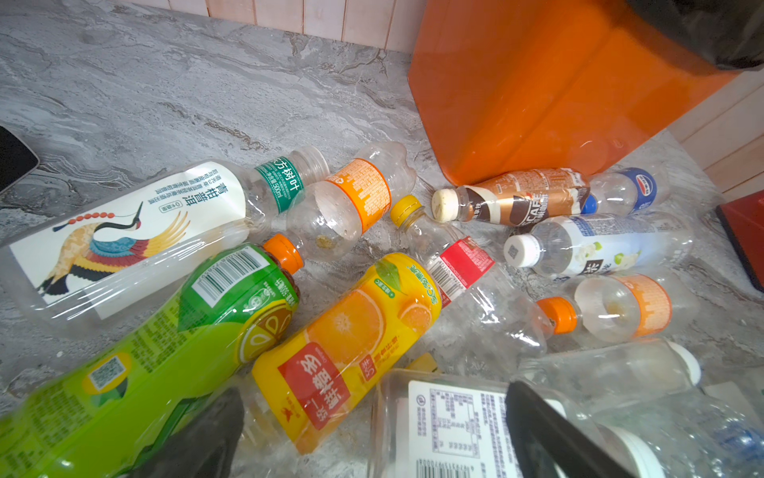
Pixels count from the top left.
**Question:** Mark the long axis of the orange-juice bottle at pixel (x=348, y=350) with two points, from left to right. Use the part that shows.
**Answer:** (x=247, y=448) and (x=428, y=272)

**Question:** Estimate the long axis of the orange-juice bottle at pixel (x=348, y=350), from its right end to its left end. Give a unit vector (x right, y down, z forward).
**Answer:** [-0.69, 0.50, -0.52]

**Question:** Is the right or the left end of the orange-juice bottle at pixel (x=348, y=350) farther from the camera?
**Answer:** the right end

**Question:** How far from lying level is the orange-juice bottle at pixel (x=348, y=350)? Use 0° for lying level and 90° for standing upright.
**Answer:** 1°

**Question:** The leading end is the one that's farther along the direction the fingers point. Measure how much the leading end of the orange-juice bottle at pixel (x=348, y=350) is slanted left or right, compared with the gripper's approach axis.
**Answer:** right by 47°

